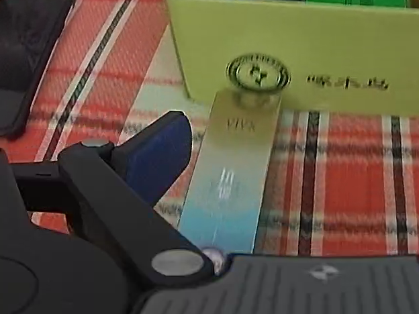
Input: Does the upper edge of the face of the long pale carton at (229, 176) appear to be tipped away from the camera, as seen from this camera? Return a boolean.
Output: True
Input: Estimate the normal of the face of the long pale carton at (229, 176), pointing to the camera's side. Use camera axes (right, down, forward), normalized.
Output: x=-0.14, y=-0.56, z=-0.81
